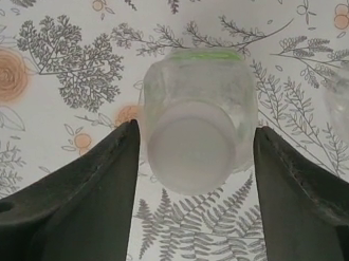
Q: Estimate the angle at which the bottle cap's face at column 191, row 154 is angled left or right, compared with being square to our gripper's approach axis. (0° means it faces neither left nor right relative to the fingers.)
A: Left by 1°.
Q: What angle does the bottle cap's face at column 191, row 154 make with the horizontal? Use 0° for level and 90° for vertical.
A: 15°.
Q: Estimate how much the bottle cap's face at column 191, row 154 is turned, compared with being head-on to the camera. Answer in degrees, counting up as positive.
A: -33
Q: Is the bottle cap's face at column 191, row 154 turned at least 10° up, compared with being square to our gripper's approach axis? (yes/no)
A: Yes.
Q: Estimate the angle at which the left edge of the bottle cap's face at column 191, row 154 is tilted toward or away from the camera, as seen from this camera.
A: Away by 3°.
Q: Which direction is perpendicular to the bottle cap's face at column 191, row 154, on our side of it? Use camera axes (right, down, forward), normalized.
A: (-0.08, 0.50, -0.86)
